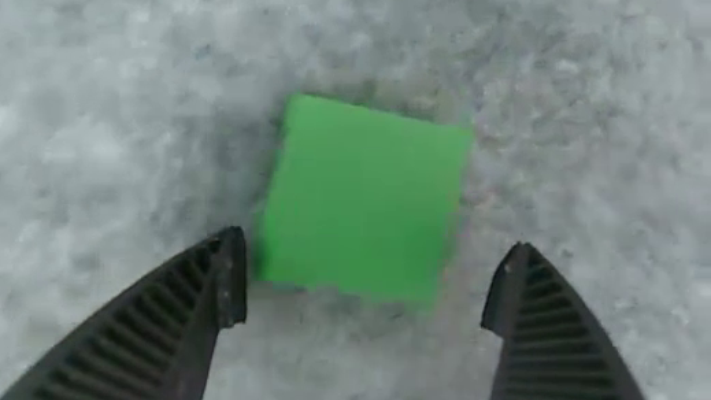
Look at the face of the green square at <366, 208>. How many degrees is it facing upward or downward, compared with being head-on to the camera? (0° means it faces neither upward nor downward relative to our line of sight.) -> 14° down
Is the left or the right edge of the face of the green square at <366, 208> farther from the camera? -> right
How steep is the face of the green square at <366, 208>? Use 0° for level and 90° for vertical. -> 1°
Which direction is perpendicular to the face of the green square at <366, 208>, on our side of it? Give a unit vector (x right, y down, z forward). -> x=0.25, y=0.22, z=-0.94
